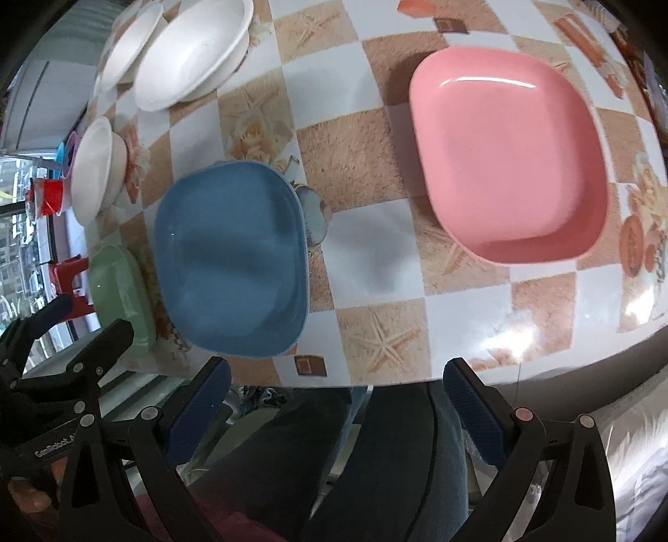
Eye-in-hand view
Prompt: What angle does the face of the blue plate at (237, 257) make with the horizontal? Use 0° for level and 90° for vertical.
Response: 1 degree

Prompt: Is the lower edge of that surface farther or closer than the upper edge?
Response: Farther

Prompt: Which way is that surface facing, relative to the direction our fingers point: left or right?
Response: Left

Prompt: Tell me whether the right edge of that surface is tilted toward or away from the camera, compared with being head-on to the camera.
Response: Toward the camera

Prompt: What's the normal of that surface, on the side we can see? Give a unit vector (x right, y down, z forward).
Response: [-0.24, 0.18, -0.96]

